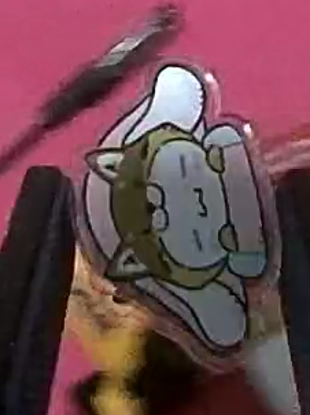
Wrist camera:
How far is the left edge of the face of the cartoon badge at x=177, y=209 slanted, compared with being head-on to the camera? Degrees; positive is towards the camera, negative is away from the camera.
4
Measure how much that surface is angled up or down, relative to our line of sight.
16 degrees up
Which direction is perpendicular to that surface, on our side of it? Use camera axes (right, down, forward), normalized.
(0.04, -0.28, -0.96)
